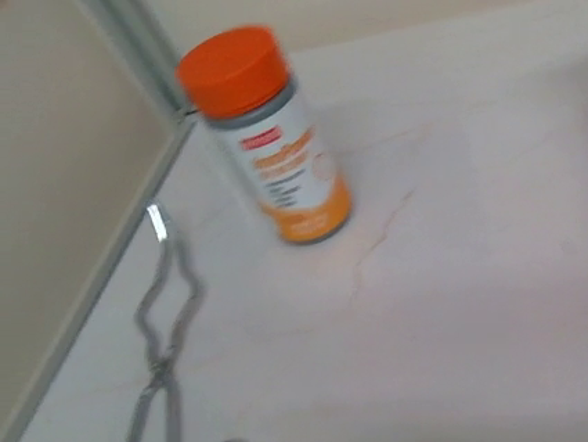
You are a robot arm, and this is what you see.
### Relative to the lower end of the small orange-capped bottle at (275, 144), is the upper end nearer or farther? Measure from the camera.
nearer

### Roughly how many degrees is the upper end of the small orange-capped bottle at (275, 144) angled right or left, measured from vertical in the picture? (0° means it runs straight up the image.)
left by 30 degrees

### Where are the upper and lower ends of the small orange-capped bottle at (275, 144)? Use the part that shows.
(213, 36) and (329, 236)

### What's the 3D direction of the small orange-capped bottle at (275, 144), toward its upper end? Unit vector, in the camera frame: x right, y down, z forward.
x=-0.43, y=-0.72, z=-0.54

